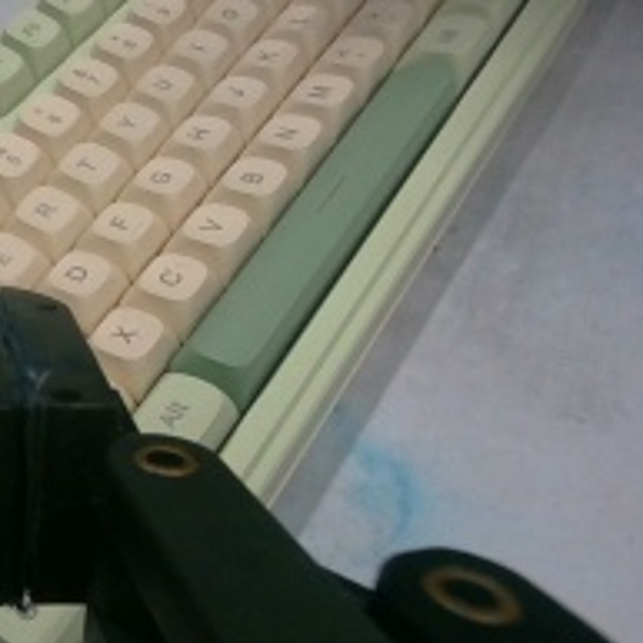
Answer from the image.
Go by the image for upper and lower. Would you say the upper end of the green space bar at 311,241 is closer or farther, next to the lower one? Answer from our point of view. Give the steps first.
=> Ends: upper 443,57; lower 203,392
Axis, lower to upper (right, down, forward): (0.39, -0.66, 0.64)
Result: Farther
